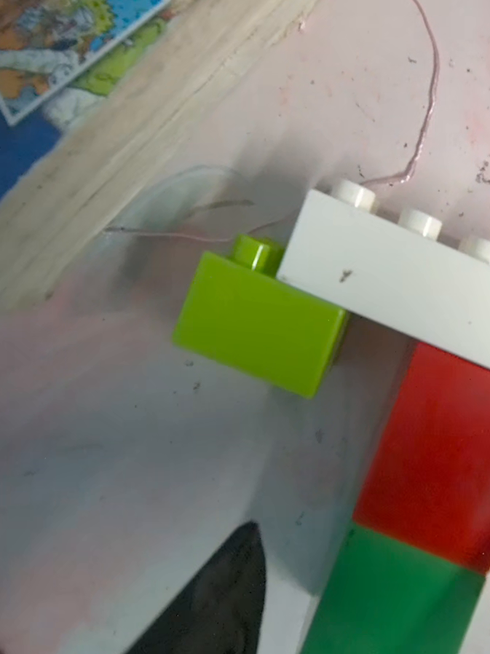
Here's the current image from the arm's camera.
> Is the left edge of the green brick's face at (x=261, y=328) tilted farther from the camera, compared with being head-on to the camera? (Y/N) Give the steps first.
Normal (right, down, forward): [-0.27, 0.21, -0.94]
Result: Y
